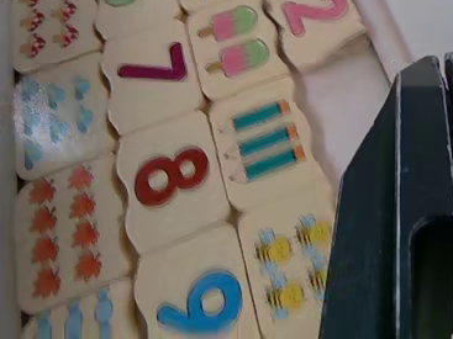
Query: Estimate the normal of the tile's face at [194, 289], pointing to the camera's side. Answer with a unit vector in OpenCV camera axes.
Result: [-0.30, -0.27, -0.92]
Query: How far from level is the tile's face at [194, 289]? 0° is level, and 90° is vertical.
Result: 1 degree.
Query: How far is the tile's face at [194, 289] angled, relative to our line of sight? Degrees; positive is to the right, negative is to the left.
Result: -20
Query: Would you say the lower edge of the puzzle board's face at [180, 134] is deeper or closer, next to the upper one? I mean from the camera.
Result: Closer.
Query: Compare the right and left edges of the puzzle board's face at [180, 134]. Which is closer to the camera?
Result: Right.
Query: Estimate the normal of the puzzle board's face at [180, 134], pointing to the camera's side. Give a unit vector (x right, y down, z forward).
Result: [-0.30, -0.27, -0.92]
